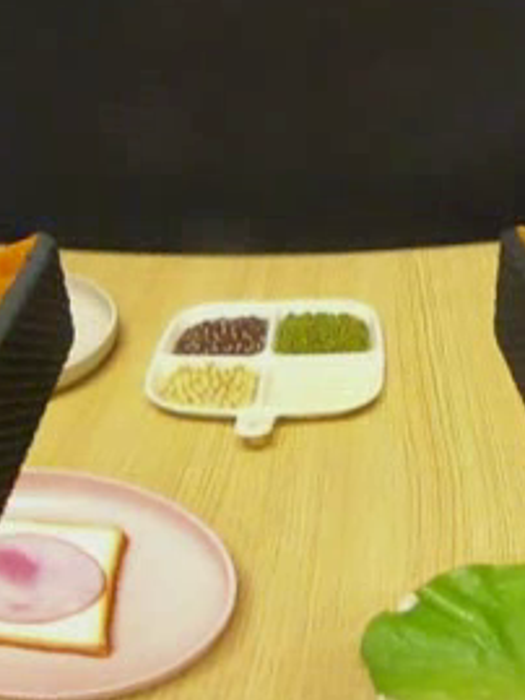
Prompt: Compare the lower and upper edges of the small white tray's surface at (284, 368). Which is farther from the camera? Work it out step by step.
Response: Normal (right, down, forward): (-0.09, -0.79, -0.61)
Result: The upper edge.

